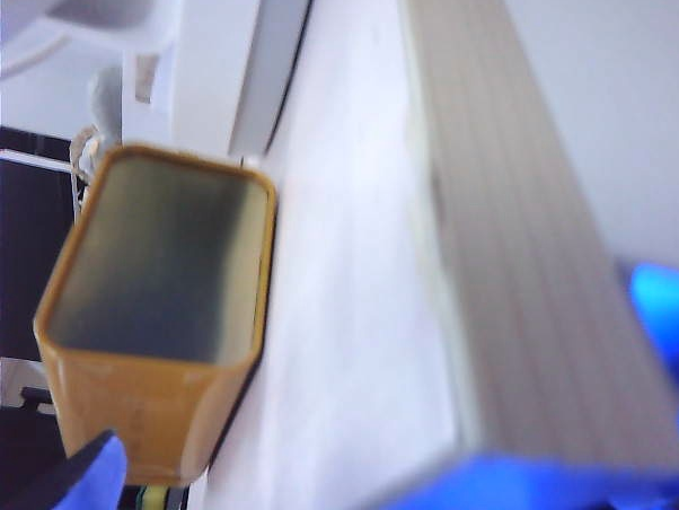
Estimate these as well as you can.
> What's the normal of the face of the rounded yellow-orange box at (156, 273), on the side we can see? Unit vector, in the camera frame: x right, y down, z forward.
x=0.32, y=-0.56, z=-0.76
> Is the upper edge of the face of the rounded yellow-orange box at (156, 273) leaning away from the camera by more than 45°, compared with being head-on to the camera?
no
